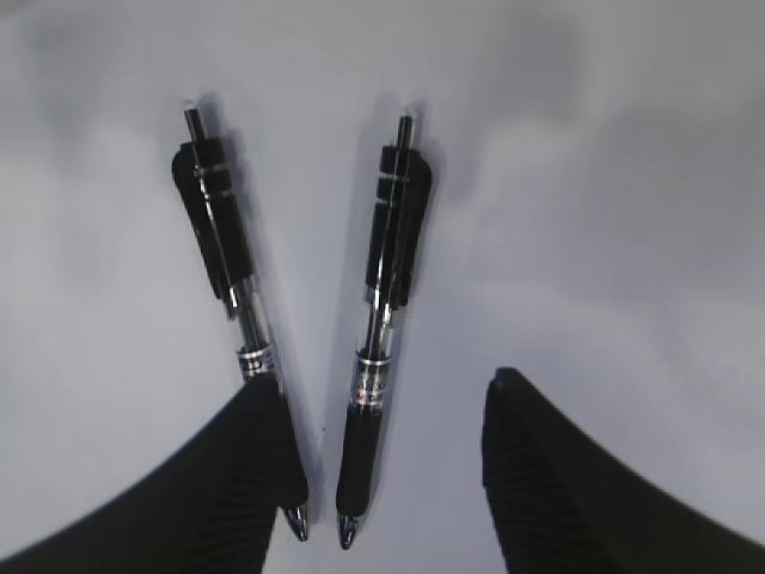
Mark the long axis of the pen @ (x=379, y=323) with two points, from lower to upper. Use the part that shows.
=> (x=342, y=548) and (x=413, y=116)
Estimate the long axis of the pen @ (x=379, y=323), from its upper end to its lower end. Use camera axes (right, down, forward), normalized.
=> [-0.15, 0.95, 0.28]
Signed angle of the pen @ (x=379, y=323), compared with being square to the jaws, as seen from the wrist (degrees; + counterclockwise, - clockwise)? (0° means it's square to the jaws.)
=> -9
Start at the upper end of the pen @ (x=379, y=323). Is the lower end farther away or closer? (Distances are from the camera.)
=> Farther away
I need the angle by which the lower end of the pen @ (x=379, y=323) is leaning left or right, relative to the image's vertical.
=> 9° left
